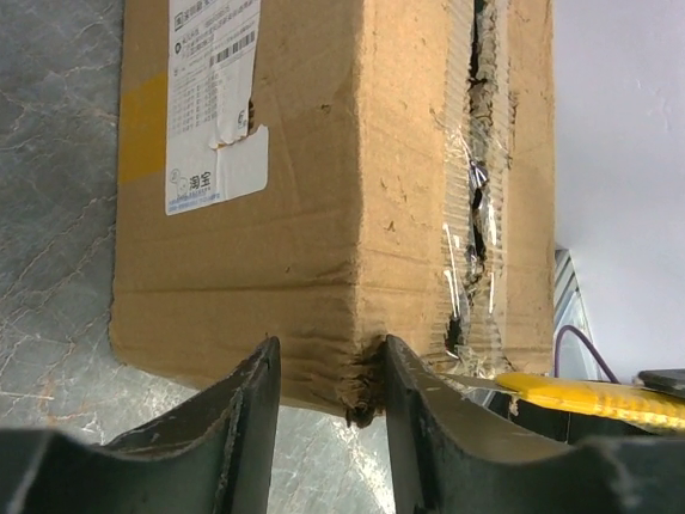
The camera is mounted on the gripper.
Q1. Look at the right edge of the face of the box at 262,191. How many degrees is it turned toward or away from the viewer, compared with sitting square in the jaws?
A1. toward the viewer by 44 degrees

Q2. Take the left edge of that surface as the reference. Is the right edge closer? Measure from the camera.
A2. yes

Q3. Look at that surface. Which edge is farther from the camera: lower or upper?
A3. the upper edge

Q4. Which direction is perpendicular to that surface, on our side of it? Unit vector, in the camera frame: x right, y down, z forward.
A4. (-0.68, -0.08, -0.73)

